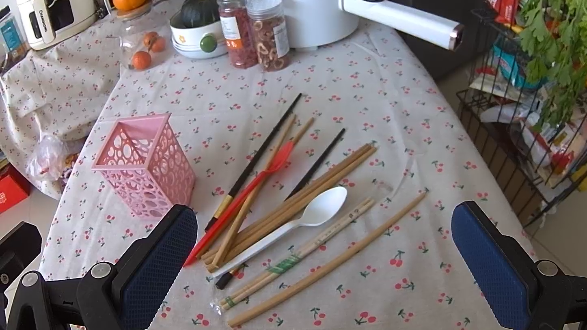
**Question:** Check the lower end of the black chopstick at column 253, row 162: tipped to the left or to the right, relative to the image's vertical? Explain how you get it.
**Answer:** Ends: lower column 206, row 231; upper column 301, row 93
Result: Left.

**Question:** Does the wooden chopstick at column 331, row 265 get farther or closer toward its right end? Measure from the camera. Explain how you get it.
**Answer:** Ends: right column 426, row 193; left column 229, row 325
Axis, left to right (right, down, forward): x=0.84, y=-0.47, z=0.26
Result: Farther.

